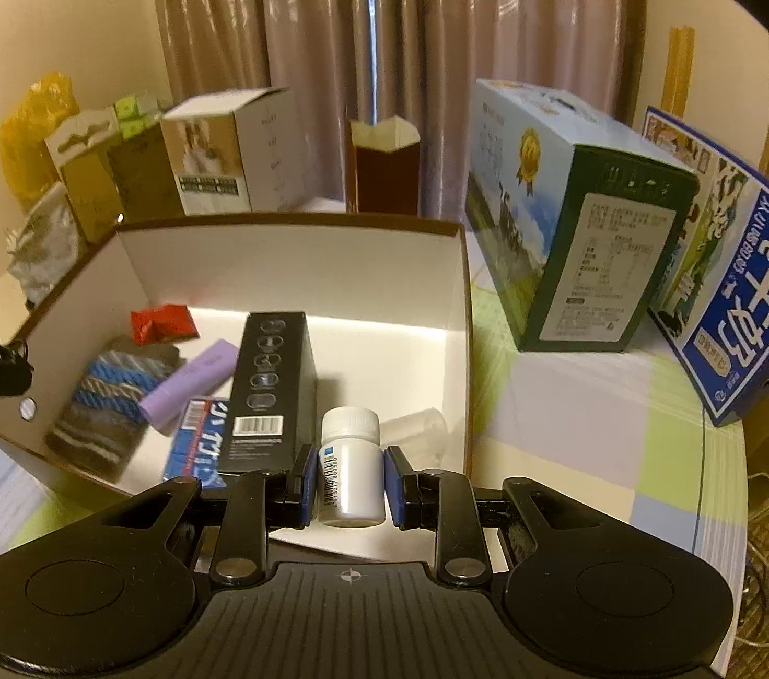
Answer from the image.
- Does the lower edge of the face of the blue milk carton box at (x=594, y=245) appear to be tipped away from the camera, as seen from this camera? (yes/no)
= Yes.
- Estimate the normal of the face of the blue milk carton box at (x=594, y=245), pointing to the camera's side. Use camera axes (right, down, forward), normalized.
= (-0.01, 0.72, -0.69)
